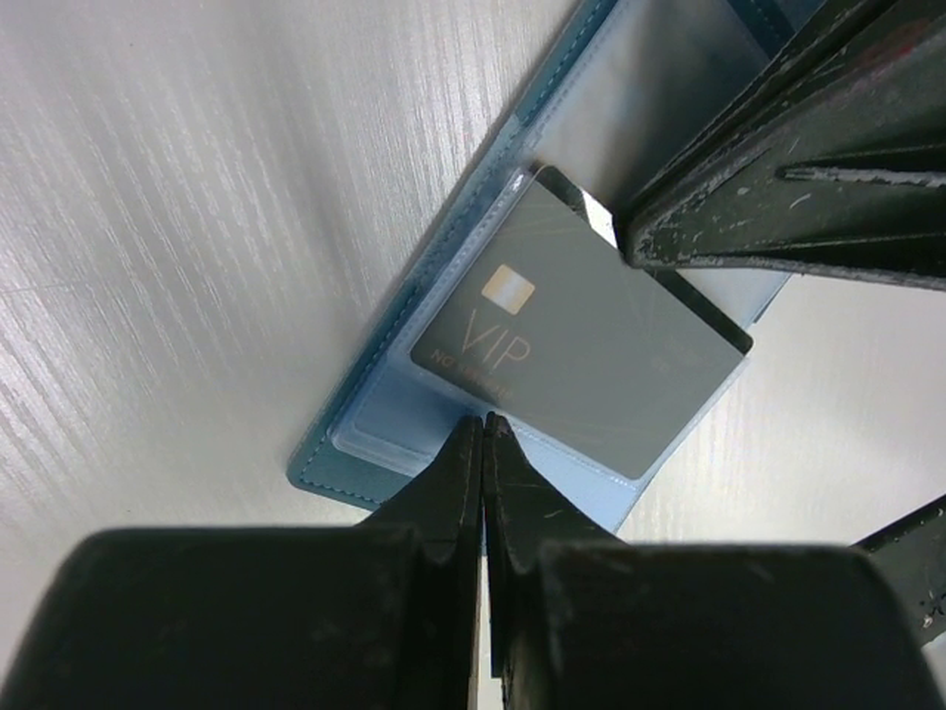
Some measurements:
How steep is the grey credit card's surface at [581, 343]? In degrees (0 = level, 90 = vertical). 5°
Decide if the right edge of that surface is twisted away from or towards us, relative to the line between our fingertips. Away
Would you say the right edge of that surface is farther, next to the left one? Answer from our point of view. Yes
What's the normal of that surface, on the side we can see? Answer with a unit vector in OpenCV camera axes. (0.28, 0.38, -0.88)
